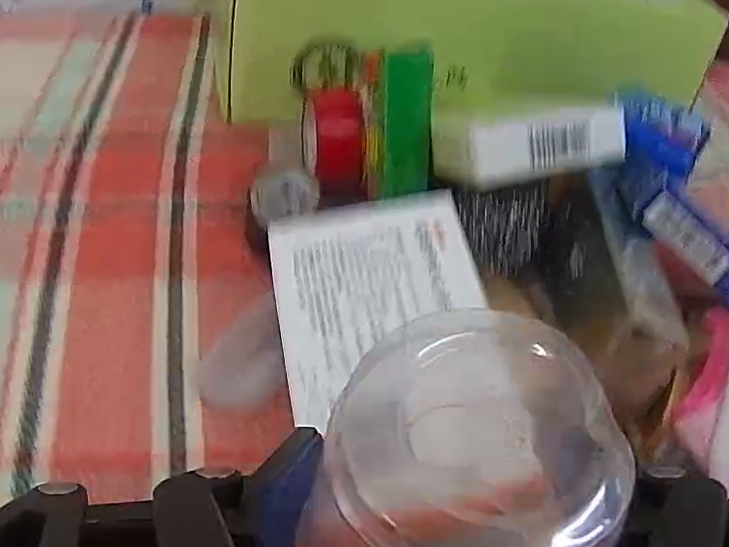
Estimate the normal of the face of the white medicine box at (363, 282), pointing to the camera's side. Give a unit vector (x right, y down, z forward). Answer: (-0.08, -0.59, -0.81)
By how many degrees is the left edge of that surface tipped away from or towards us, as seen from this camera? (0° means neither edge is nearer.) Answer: 6 degrees away.
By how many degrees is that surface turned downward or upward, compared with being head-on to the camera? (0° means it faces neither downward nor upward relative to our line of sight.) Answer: 35 degrees up.
